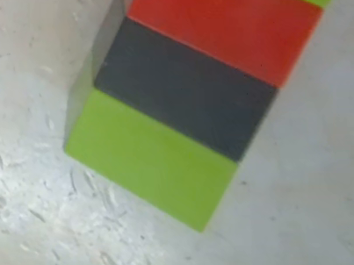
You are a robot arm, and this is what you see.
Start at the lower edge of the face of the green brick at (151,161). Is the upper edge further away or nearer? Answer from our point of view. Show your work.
Normal (right, down, forward): [0.03, 0.39, -0.92]
Result: nearer
